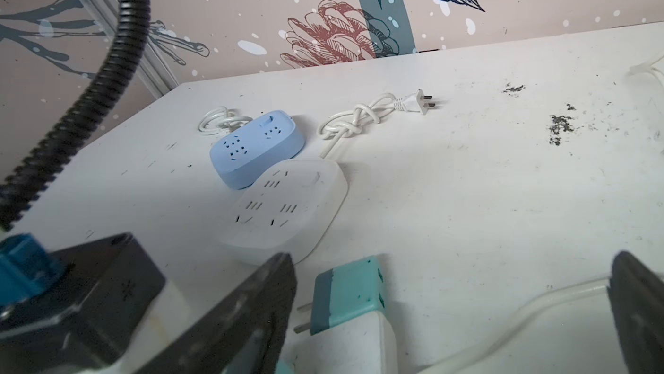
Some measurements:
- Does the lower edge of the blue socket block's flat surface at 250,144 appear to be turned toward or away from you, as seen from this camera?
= toward
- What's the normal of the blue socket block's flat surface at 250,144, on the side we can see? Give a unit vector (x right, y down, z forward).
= (-0.41, -0.67, -0.61)
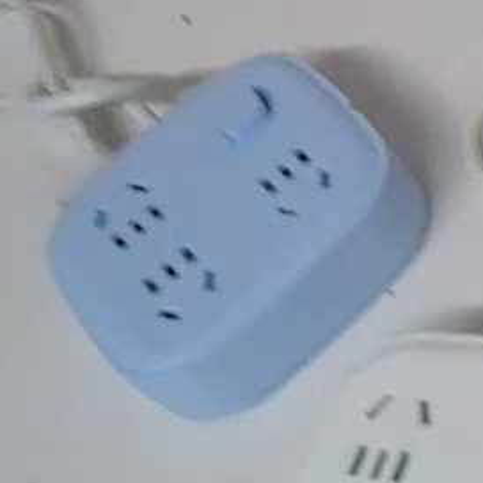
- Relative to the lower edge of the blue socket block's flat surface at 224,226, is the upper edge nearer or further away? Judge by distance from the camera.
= further away
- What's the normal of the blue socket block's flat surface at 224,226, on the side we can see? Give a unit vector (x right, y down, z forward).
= (-0.53, -0.53, -0.66)
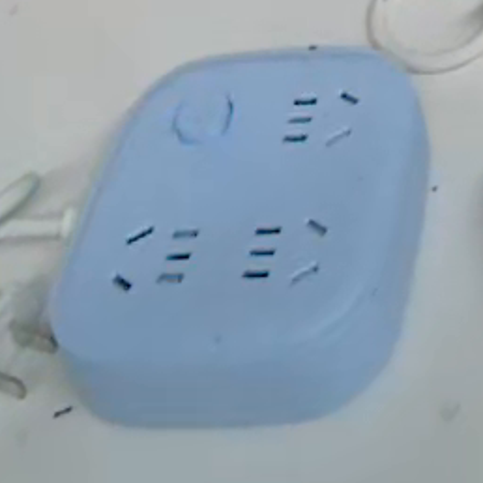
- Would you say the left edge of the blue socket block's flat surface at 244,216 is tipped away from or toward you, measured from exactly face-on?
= away
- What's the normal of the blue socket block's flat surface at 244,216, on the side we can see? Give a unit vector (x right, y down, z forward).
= (-0.28, -0.60, -0.75)
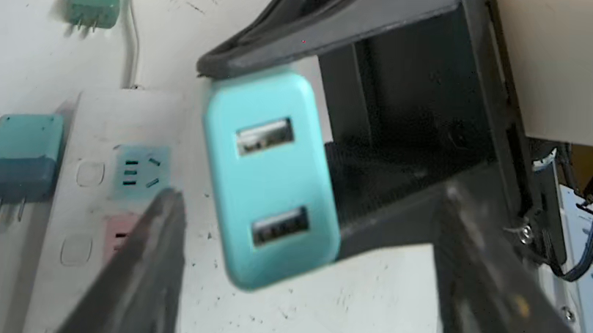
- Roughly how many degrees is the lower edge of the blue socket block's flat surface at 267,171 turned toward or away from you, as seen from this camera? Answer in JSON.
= {"direction": "away", "degrees": 13}
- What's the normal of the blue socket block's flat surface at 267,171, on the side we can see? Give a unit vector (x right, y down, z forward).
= (0.17, 0.22, -0.96)
